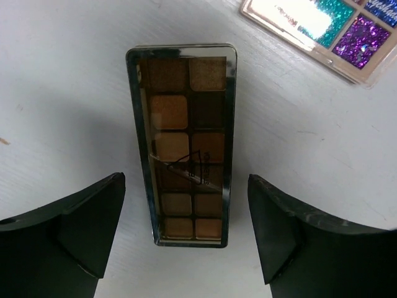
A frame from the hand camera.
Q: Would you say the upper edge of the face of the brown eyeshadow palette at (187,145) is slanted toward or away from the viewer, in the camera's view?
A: Toward.
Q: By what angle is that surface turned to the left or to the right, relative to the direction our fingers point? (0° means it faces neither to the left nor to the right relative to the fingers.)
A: Left by 4 degrees.
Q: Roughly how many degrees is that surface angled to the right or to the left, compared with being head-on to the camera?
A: Left by 6 degrees.
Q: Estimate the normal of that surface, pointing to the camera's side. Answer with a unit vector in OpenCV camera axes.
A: x=-0.06, y=0.47, z=-0.88
